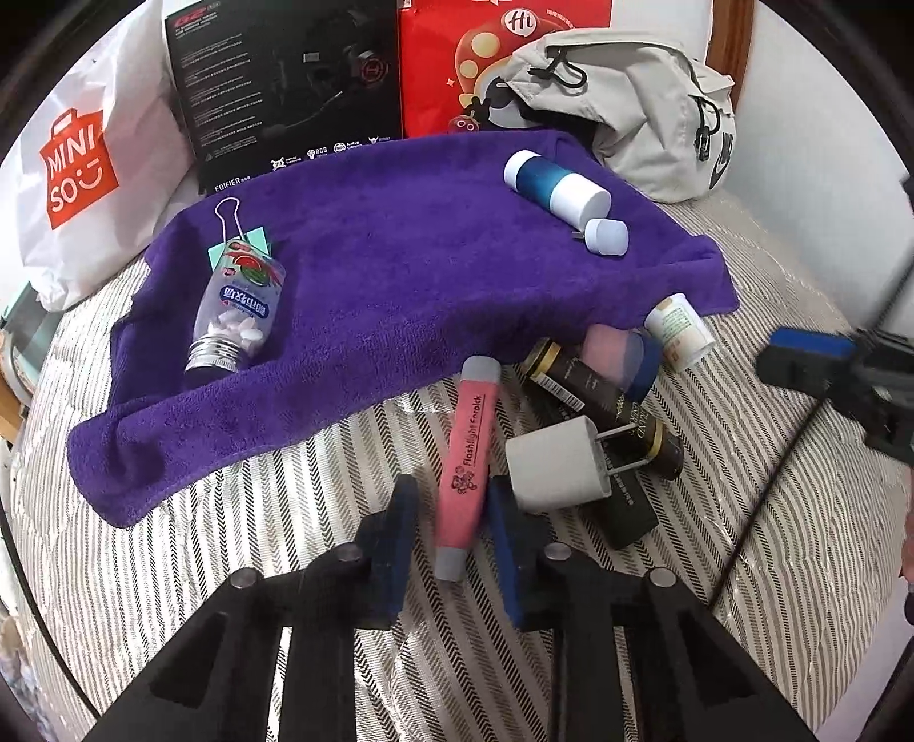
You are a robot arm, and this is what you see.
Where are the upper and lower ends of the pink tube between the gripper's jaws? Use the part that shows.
[485, 356] and [443, 581]
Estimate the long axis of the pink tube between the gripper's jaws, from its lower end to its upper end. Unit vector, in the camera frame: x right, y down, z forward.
[0.18, -0.86, 0.48]
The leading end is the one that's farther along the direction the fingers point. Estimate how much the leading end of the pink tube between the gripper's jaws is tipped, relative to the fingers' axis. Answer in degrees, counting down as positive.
-50
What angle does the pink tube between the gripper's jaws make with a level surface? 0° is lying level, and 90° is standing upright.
6 deg
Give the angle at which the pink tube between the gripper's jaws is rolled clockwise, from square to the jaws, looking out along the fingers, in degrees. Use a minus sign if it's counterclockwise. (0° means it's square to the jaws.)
14
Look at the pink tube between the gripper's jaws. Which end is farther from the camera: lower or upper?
Upper
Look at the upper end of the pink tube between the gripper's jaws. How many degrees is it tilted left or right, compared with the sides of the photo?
10 deg right
